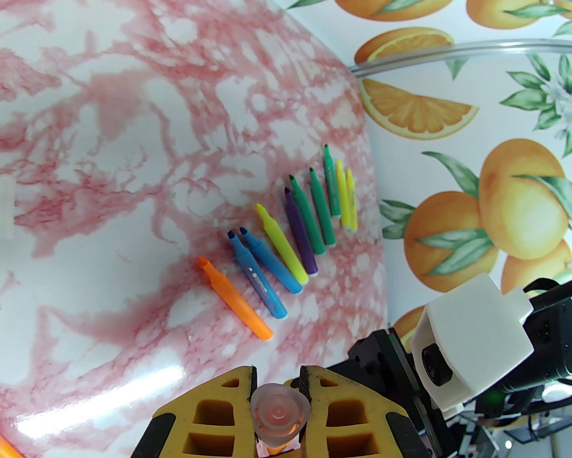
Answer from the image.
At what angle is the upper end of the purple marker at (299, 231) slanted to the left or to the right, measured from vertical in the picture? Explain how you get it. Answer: Ends: upper (285, 187); lower (313, 275)
Result: Left by 18°
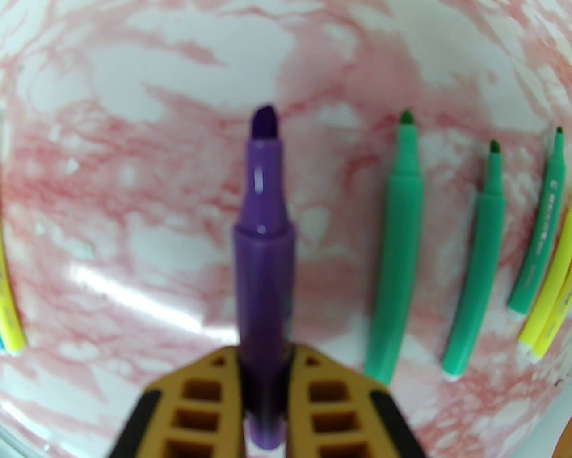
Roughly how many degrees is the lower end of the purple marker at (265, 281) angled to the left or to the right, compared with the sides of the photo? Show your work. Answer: Ends: lower (267, 449); upper (263, 106)
Result: Right by 1°
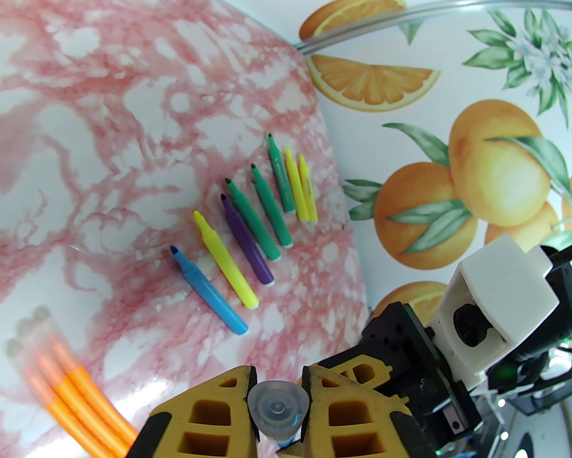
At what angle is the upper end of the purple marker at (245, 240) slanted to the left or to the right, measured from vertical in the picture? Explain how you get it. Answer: Ends: upper (222, 193); lower (269, 285)
Result: Left by 27°
